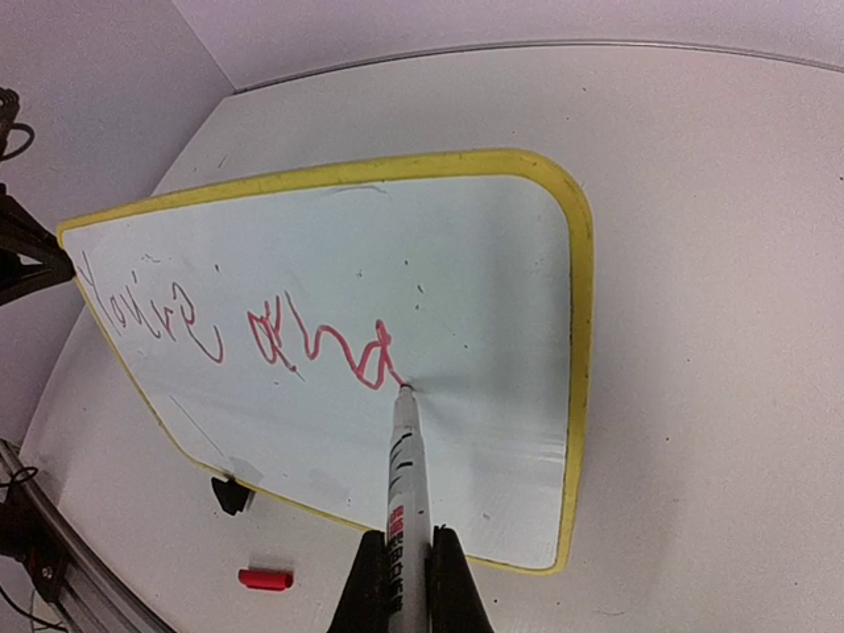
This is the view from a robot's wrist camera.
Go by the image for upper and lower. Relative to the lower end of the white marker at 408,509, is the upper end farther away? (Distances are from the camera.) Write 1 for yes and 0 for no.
1
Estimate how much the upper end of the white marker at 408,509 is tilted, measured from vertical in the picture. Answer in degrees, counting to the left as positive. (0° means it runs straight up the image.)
0
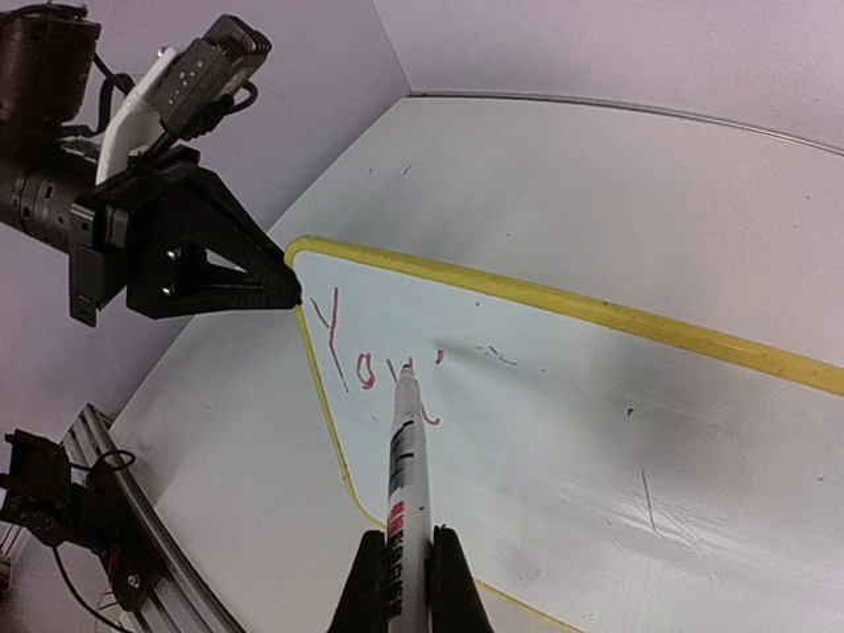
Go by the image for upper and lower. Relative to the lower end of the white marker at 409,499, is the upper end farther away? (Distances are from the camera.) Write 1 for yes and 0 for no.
1
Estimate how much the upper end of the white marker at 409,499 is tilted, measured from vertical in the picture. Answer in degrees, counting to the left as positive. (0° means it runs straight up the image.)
0
